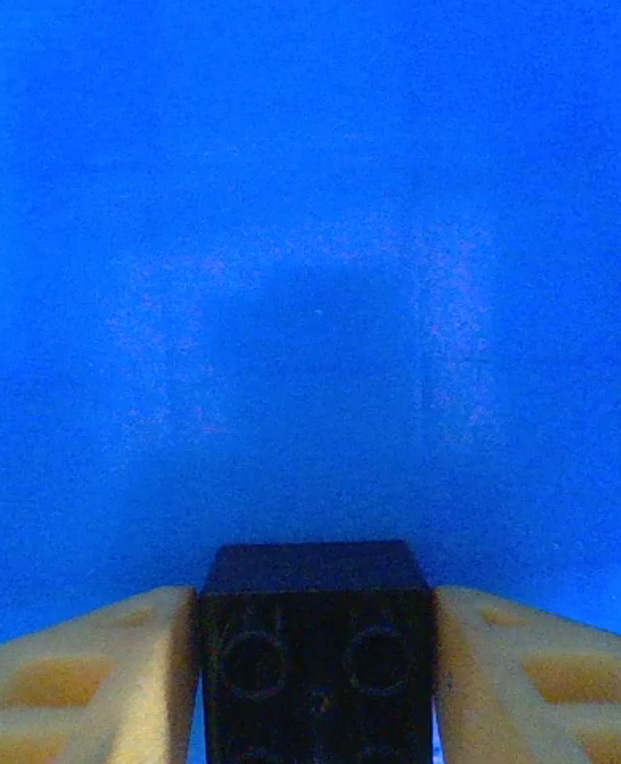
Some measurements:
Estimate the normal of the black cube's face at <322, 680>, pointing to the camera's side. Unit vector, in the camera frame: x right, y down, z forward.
(0.04, -0.07, -1.00)
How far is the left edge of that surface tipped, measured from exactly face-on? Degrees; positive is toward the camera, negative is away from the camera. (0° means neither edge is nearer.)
3
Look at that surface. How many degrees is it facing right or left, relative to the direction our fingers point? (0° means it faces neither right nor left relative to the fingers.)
2 deg right
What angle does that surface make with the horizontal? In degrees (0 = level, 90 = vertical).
10 deg
